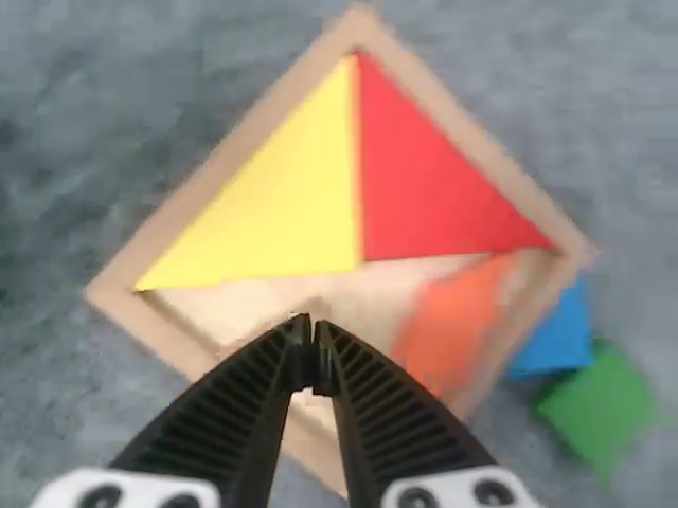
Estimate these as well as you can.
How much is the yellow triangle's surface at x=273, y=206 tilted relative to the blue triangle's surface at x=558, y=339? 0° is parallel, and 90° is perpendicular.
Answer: 3 degrees.
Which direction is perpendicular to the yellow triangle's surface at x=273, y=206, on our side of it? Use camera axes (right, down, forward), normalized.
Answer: (0.13, 0.03, -0.99)
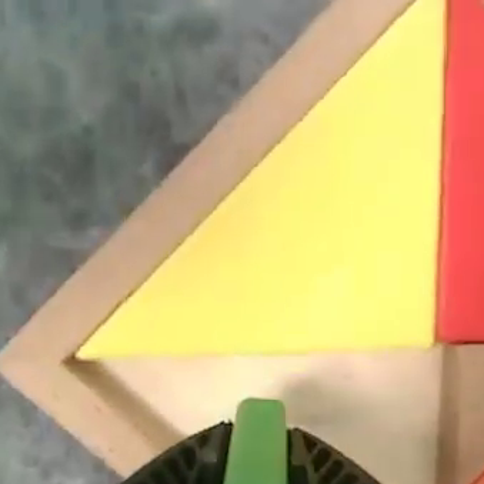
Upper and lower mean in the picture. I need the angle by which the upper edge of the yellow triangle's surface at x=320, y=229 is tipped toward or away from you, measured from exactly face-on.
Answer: 0 degrees.
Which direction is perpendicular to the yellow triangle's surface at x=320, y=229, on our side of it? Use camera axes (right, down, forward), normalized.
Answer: (0.02, 0.02, -1.00)
